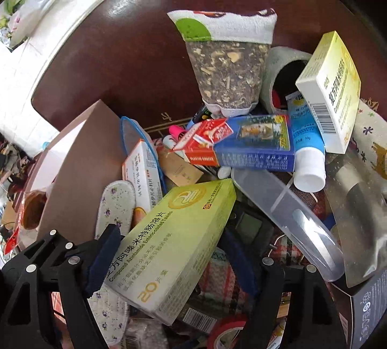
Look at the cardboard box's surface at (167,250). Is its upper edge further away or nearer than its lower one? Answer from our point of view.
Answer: further away
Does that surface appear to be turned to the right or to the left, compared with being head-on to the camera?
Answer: left
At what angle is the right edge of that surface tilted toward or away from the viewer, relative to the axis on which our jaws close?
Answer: 21 degrees toward
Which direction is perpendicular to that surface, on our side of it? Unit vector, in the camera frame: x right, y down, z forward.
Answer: (-0.29, -0.87, -0.39)
